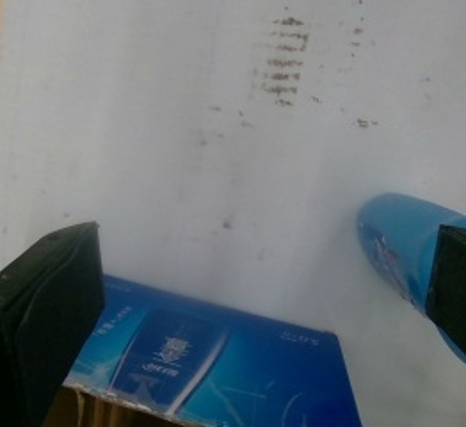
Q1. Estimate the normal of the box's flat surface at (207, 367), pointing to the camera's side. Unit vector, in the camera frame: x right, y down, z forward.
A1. [0.23, -0.96, -0.15]

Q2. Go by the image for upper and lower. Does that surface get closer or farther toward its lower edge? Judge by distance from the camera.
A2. closer

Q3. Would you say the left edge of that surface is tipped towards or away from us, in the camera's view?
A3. towards

